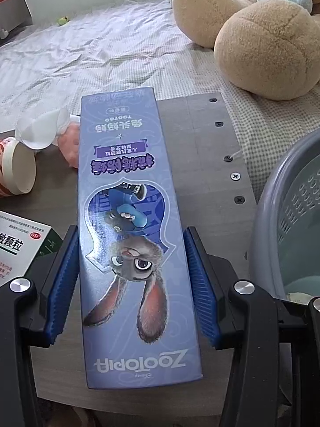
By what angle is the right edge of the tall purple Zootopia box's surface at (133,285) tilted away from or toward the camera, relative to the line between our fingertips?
toward by 5 degrees
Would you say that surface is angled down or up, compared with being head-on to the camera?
up
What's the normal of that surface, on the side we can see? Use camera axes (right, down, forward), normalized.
[0.01, -0.42, -0.91]
